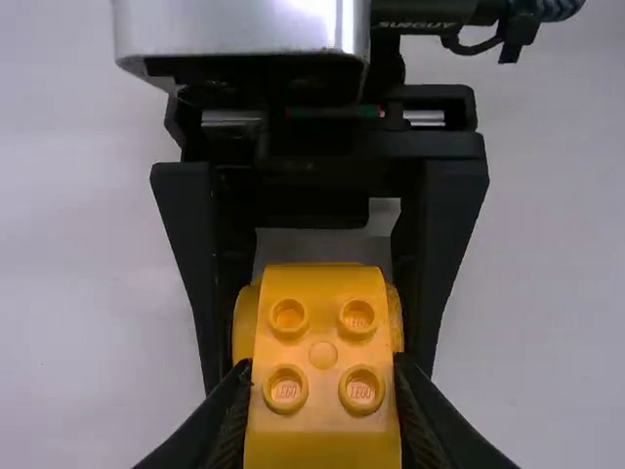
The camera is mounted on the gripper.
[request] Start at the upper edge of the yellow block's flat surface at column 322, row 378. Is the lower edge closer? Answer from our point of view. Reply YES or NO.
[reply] YES
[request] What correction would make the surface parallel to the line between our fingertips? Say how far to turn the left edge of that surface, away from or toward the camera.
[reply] Turn it 1° toward the camera
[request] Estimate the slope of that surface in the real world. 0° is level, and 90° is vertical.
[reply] 3°
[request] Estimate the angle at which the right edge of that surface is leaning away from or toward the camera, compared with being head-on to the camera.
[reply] 1° toward
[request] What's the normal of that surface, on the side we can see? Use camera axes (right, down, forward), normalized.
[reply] (-0.04, -0.55, -0.84)
